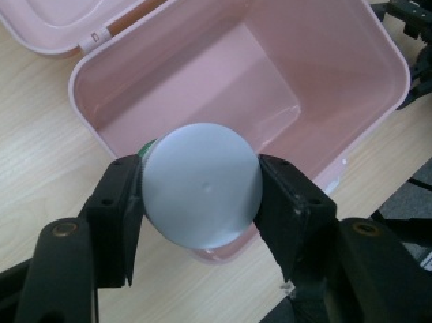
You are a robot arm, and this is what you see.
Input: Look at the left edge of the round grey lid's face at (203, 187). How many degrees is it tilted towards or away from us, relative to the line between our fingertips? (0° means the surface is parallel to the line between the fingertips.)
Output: 3 degrees towards.
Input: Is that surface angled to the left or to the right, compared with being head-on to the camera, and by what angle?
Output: 10 degrees right.
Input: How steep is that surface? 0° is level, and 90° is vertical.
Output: 9 degrees.
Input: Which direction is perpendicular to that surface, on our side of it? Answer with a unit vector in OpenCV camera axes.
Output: [0.21, -0.05, -0.98]
